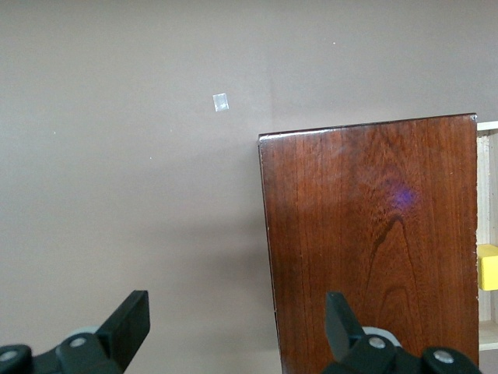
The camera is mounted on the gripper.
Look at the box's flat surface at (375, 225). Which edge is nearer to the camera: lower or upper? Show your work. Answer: Normal (right, down, forward): [0.00, 0.11, -0.99]
Result: Upper
